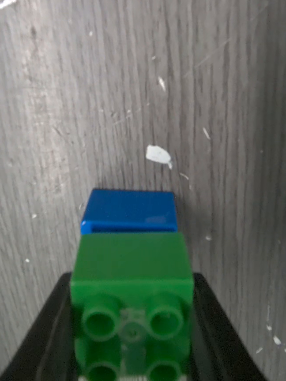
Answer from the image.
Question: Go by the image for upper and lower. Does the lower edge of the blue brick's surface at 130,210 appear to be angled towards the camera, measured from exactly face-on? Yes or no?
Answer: Yes

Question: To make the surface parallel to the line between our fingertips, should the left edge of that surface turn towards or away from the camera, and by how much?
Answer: Turn it 2 degrees away from the camera

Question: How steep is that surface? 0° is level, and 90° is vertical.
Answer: 90 degrees

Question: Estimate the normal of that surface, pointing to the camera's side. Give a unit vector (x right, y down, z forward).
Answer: (0.04, -0.85, -0.52)

